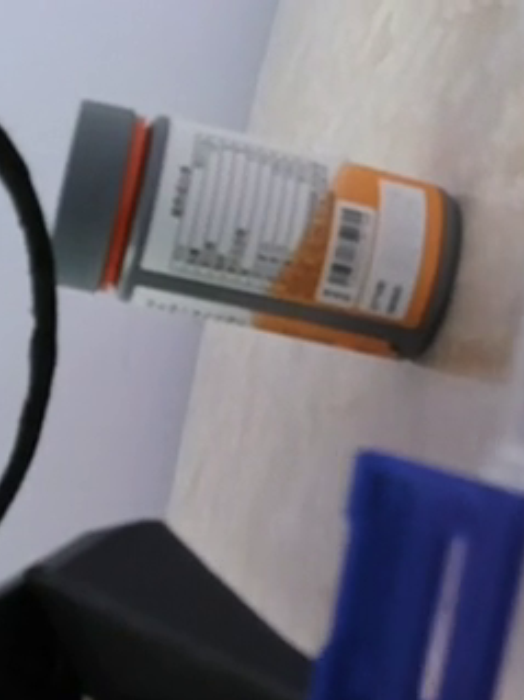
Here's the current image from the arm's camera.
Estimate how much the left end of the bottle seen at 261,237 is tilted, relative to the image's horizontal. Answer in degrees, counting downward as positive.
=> -14
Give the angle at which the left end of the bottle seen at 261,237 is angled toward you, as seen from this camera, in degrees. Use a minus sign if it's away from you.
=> 8
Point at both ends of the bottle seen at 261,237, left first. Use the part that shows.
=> 61,191 and 455,286
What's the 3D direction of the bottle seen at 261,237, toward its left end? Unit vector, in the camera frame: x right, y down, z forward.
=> [-0.97, -0.21, -0.15]
